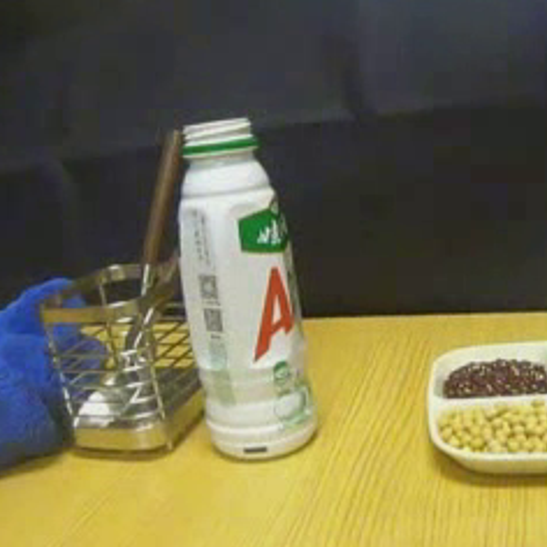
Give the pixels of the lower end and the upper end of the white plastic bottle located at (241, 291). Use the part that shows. (268, 458) and (218, 123)
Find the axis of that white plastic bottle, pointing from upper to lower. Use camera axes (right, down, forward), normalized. [0.12, 0.98, 0.14]
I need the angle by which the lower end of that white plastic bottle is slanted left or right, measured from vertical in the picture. Right by 8°
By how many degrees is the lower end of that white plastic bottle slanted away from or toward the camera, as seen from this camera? Away by 10°
